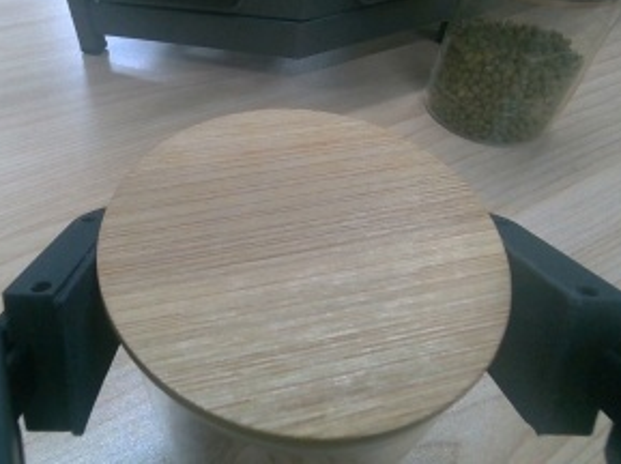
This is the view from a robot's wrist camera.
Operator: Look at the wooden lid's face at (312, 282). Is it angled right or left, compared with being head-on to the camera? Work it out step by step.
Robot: Normal (right, down, forward): (0.12, -0.61, -0.78)
Result: Right
